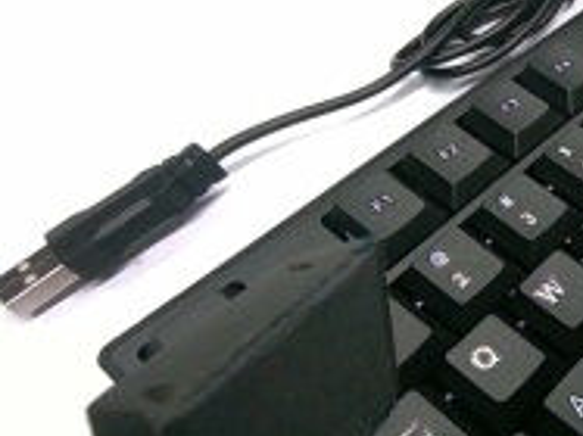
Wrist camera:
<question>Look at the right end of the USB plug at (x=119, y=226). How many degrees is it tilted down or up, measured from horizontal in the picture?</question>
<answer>36 degrees up</answer>
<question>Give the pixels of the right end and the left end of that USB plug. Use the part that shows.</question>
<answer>(x=214, y=157) and (x=6, y=307)</answer>
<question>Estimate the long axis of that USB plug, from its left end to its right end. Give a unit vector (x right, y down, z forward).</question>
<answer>[0.73, -0.68, 0.12]</answer>
